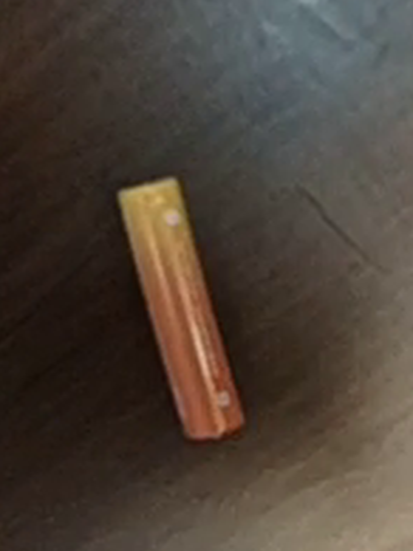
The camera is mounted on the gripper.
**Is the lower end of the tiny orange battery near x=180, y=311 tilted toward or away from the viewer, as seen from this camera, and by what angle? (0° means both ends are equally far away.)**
away from the viewer by 7 degrees

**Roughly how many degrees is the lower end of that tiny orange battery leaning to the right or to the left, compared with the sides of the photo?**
to the right by 16 degrees

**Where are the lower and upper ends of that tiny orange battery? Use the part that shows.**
x=219, y=438 and x=145, y=184

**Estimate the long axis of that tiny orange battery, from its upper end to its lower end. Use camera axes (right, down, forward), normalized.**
(0.27, 0.96, 0.10)

